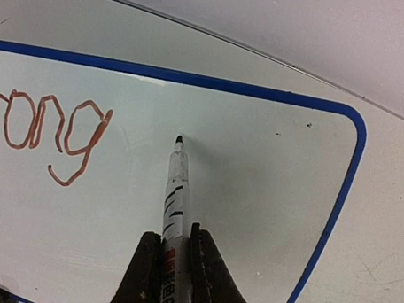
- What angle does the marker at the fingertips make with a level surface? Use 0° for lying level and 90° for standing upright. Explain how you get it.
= Ends: lower (175, 302); upper (178, 135)
Axis, upper to lower (right, down, forward): x=0.06, y=0.52, z=-0.85
Up: x=0.18, y=-0.59, z=-0.79
Result: 22°
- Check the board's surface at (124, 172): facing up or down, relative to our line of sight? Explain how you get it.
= Normal (right, down, forward): x=0.01, y=0.38, z=-0.93
Result: Down
